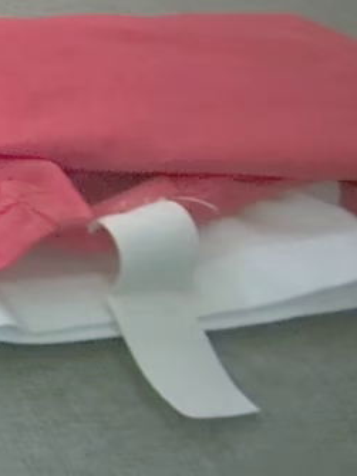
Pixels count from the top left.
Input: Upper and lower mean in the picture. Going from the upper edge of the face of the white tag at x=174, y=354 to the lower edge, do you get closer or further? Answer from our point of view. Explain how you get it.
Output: Normal (right, down, forward): x=0.54, y=-0.43, z=-0.72
Result: closer
